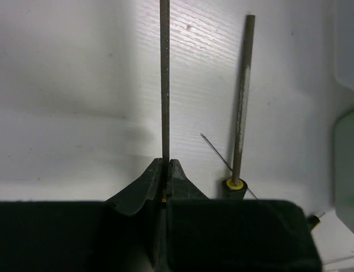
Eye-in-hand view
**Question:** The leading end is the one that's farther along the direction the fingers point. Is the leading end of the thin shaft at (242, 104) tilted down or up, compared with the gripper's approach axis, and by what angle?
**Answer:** Up by 69°.

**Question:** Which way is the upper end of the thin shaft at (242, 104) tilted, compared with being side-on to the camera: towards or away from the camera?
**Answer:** Towards.

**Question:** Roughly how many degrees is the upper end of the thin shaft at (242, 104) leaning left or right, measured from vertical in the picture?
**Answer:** Right by 5°.

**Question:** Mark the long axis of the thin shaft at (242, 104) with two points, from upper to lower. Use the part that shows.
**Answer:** (250, 15) and (235, 184)

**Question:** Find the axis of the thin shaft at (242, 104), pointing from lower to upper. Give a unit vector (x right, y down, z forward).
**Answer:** (-0.06, -0.87, -0.48)

